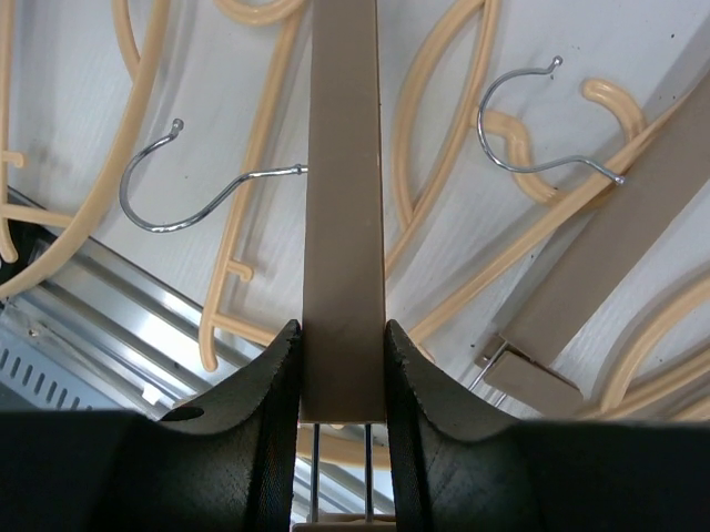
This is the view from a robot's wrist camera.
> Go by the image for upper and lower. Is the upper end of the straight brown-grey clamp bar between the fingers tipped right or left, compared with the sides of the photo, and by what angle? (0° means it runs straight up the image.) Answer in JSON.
{"direction": "left", "degrees": 1}
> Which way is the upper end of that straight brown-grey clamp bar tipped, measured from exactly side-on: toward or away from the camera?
Away.
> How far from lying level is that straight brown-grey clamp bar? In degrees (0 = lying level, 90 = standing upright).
18 deg.
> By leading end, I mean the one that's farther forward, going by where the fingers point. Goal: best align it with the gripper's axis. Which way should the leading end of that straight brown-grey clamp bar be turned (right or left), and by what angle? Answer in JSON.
{"turn": "right", "degrees": 1}
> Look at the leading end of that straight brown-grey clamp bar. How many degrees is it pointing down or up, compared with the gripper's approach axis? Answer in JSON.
{"direction": "up", "degrees": 27}
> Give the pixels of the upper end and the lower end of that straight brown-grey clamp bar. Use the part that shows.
<342, 0> and <347, 422>
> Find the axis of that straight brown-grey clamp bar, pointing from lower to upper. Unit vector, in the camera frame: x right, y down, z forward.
x=-0.02, y=-0.97, z=0.24
